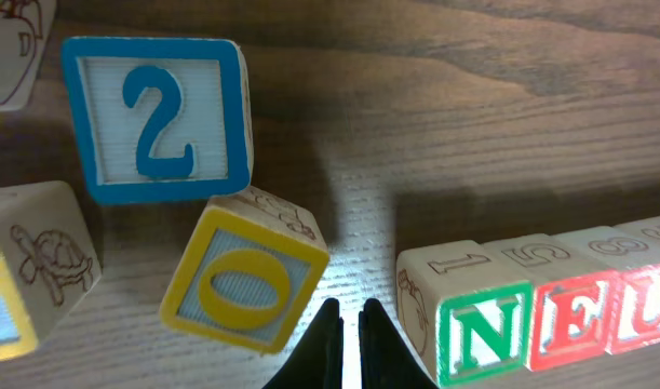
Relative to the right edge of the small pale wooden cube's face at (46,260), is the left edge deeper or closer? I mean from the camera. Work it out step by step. Normal (right, down, forward): (0.97, -0.19, 0.14)
Result: closer
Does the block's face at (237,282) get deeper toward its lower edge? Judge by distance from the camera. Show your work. Normal (right, down, forward): (0.19, 0.25, -0.95)
Result: yes
